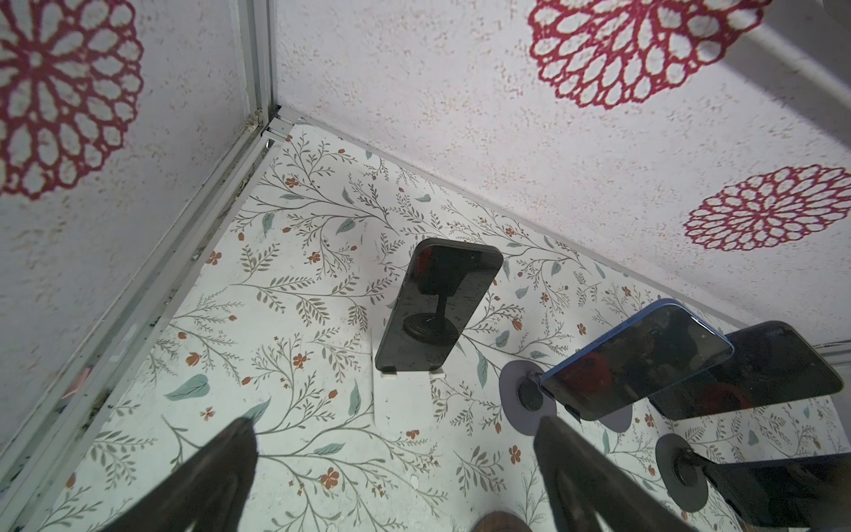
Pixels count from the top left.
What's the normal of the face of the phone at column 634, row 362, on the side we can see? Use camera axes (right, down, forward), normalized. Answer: x=-0.27, y=0.45, z=-0.85
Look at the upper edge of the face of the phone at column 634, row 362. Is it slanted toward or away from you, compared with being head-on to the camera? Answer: toward me
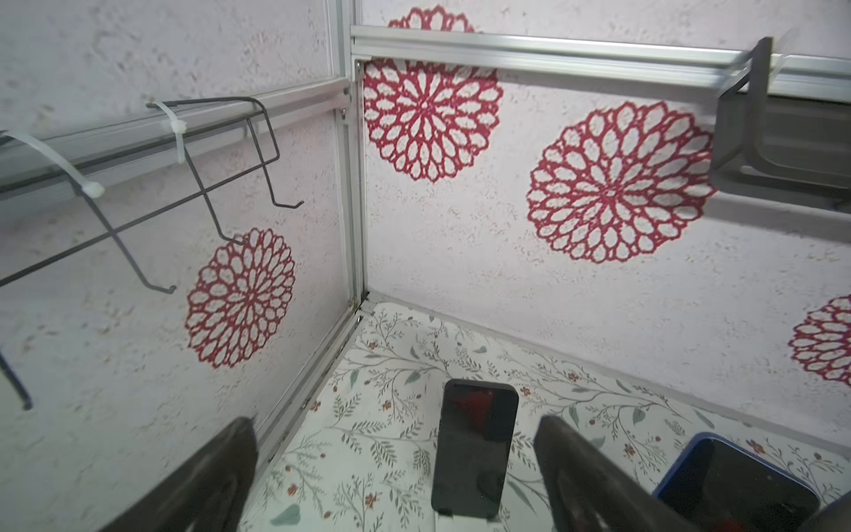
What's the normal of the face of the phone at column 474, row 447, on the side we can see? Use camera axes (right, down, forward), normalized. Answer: x=0.02, y=0.22, z=-0.98
